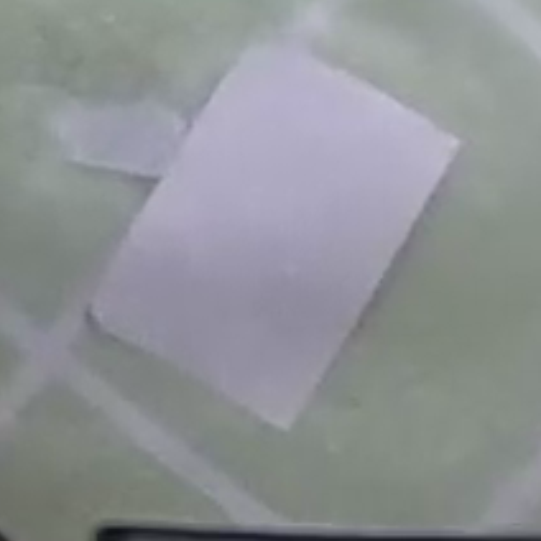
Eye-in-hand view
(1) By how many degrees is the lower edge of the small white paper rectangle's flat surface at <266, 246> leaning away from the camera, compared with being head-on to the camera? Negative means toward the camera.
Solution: 3
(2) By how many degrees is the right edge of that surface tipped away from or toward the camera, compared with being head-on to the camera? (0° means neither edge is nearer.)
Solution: Toward the camera by 6 deg
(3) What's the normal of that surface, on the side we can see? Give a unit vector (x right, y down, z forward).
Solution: x=-0.10, y=0.06, z=-0.99
